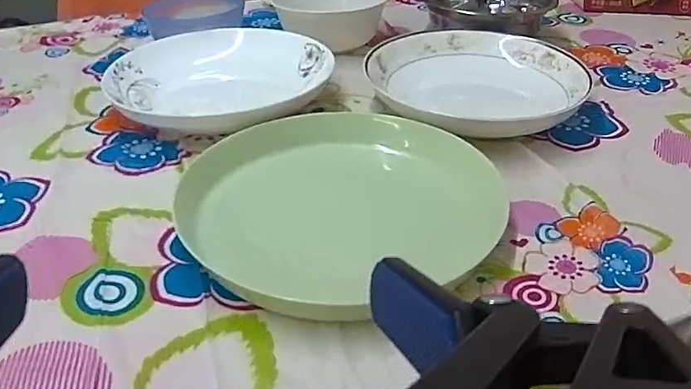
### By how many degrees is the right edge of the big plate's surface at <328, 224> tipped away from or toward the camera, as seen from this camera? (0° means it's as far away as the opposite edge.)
Away by 1°.

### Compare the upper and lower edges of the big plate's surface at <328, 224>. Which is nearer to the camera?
Lower.

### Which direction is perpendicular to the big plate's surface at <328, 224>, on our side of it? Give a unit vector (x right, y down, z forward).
(0.02, -0.83, -0.55)

